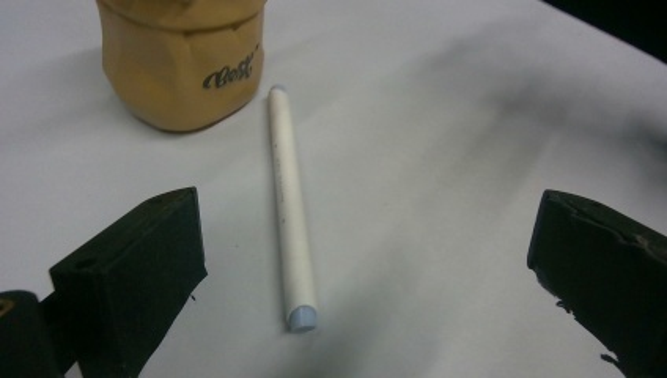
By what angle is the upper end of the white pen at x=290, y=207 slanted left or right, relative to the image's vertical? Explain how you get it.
Ends: upper x=275, y=85; lower x=305, y=331
Result: left by 7°
